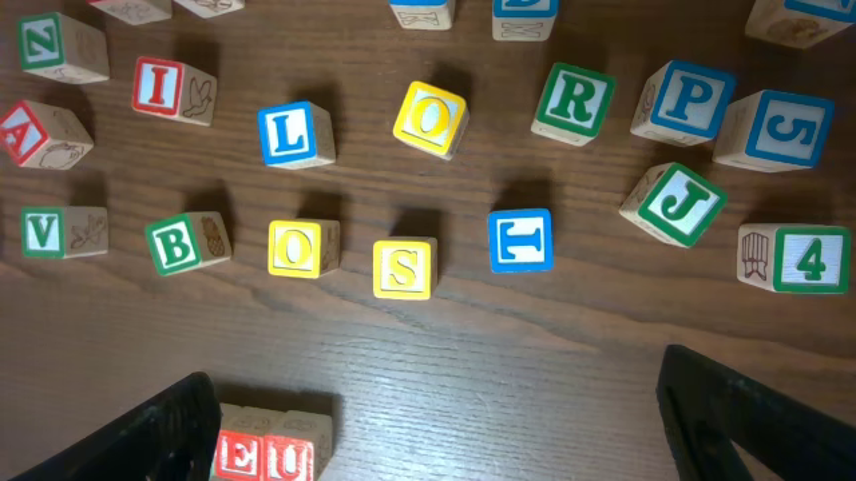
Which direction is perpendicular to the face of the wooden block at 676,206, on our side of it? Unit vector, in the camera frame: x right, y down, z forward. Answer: x=-0.16, y=0.08, z=-0.98
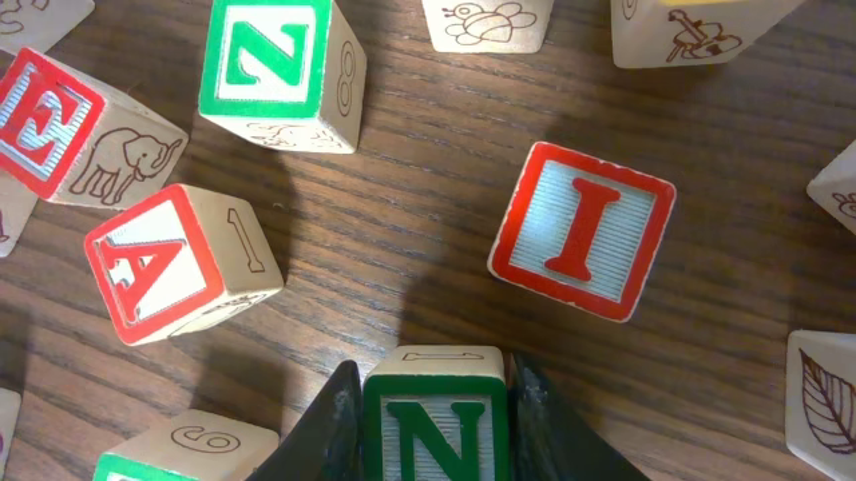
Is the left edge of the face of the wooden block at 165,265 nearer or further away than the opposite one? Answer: Further away.
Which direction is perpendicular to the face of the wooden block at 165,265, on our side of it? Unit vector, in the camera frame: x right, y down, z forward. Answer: x=-0.14, y=-0.05, z=-0.99
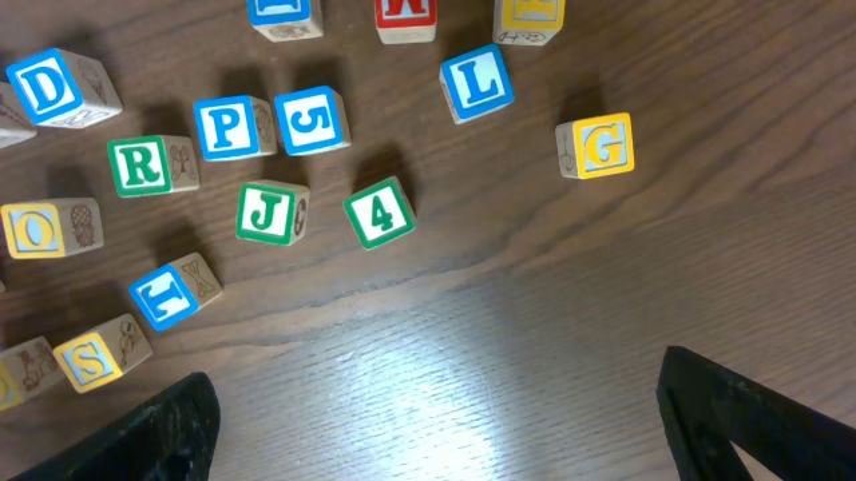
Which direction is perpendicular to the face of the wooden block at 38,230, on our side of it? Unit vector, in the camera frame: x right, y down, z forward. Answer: x=0.01, y=0.18, z=-0.98
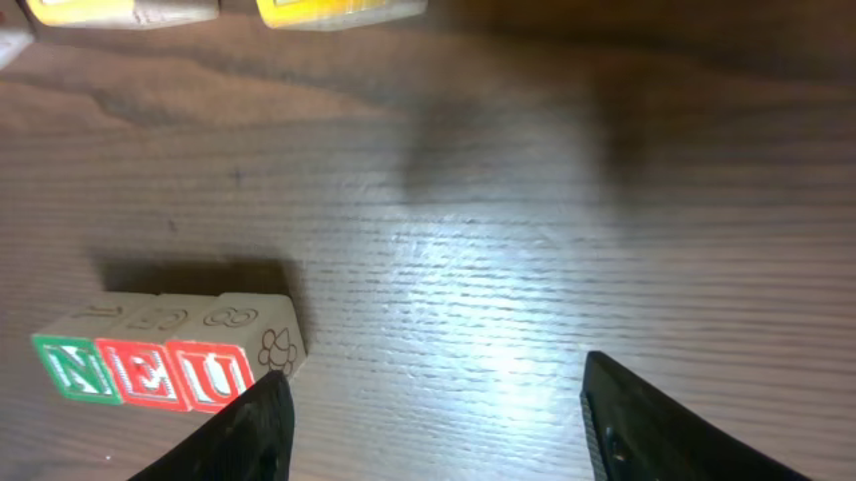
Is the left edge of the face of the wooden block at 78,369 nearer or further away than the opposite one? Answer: Further away.
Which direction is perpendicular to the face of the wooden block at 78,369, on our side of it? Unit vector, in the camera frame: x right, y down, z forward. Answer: x=-0.21, y=0.41, z=-0.89
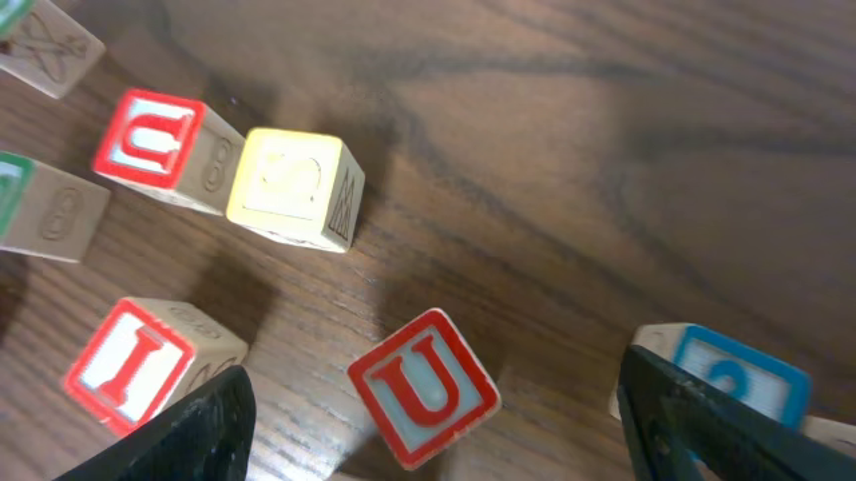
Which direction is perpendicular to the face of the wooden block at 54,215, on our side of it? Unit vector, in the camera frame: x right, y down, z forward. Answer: x=0.96, y=0.24, z=-0.16
